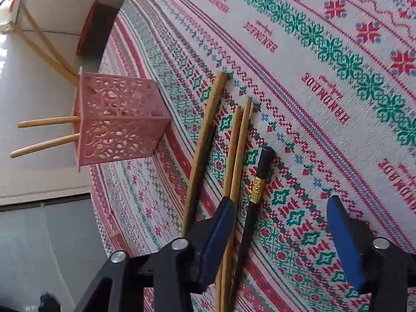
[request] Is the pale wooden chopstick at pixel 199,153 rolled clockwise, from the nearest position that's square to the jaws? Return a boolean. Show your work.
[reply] Ends: lower 183,236; upper 222,71
Axis, upper to lower (right, down, forward): [-0.24, 0.89, 0.38]
Fingers: [0.31, -0.29, 0.90]
Result: True
